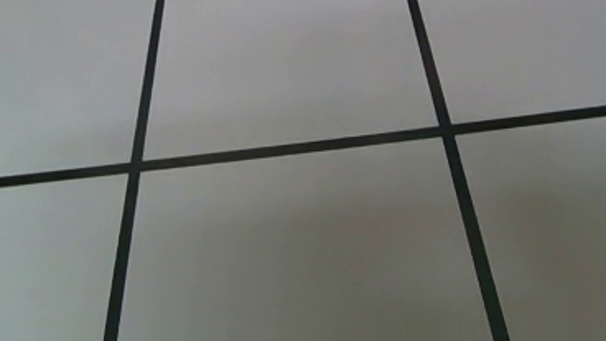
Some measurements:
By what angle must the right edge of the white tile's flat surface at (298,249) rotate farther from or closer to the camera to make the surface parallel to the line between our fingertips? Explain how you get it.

Normal (right, down, forward): [-0.12, -0.50, -0.86]
Line between the fingertips: [1.00, -0.02, 0.00]
Result: Turn it farther from the camera by 6°

